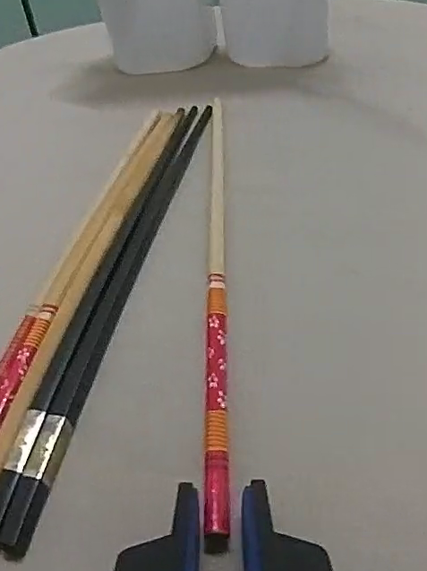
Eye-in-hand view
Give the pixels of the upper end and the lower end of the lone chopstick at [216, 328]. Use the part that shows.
[217, 104] and [215, 552]
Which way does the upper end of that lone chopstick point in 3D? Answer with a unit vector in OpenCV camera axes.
x=0.01, y=-0.66, z=0.75
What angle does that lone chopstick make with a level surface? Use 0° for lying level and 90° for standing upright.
1 degree
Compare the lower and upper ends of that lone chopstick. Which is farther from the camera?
Upper
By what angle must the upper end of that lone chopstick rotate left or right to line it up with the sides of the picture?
0 degrees
